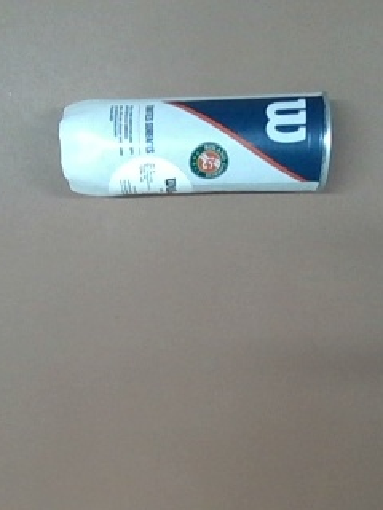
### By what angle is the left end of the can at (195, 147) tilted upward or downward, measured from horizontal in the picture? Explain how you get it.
Ends: left (61, 153); right (330, 141)
Result: Downward by 2 degrees.

